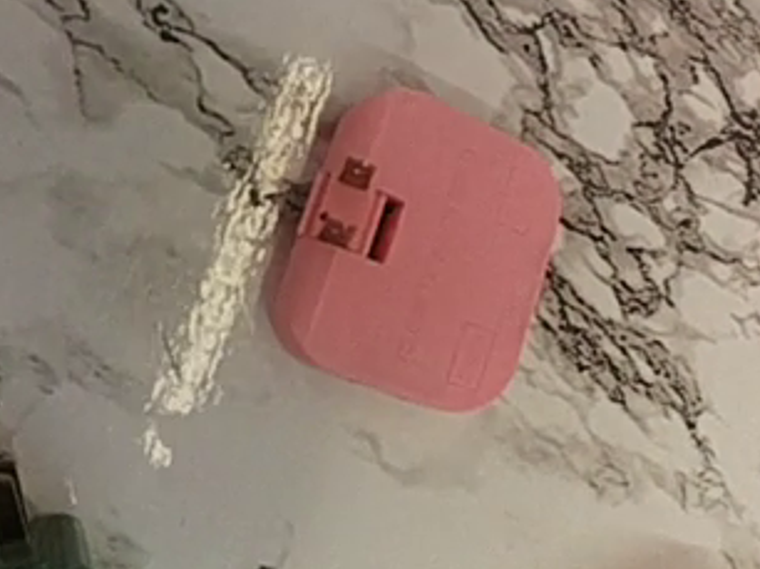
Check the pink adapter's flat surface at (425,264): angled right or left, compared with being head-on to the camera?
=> right
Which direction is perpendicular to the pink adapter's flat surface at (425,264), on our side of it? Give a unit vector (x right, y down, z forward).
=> [0.37, -0.01, -0.93]
